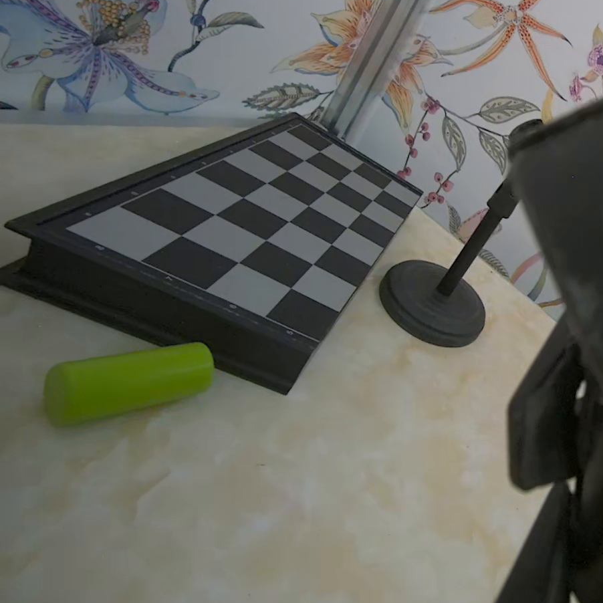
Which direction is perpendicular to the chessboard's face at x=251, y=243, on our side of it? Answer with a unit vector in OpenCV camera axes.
x=0.33, y=-0.70, z=-0.63
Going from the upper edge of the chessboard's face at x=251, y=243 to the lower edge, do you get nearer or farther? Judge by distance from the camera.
nearer
